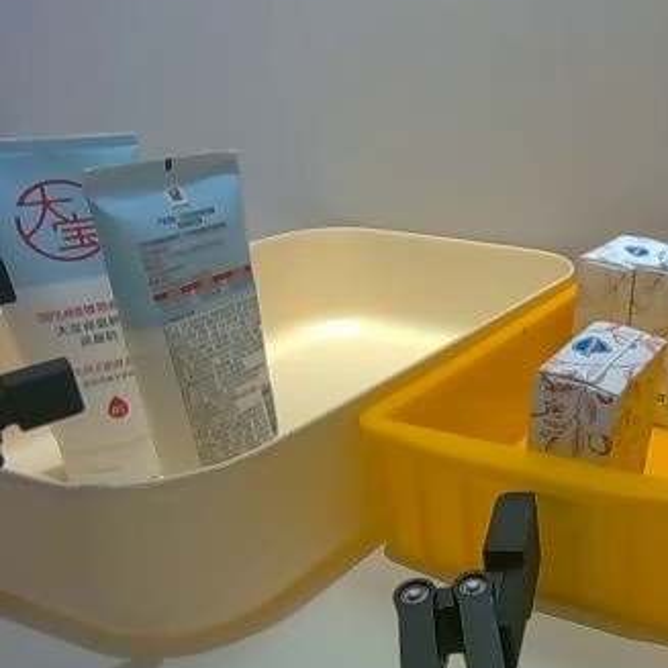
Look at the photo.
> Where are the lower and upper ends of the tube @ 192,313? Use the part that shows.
225,461 and 158,157
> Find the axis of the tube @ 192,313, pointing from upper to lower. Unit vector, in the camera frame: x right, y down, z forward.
(0.15, 0.97, 0.19)
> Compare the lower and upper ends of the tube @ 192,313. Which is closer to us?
upper
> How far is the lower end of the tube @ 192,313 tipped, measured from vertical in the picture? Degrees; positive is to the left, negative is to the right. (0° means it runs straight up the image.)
-12
